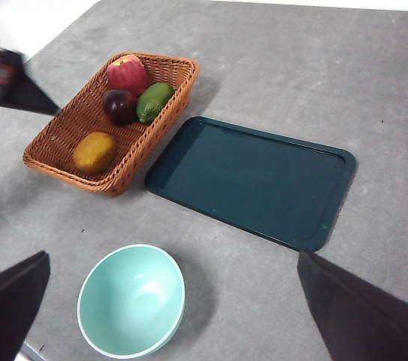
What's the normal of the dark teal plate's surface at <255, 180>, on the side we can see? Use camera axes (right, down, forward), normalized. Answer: x=-0.17, y=-0.59, z=-0.79
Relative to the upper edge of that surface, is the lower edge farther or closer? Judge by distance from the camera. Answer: closer
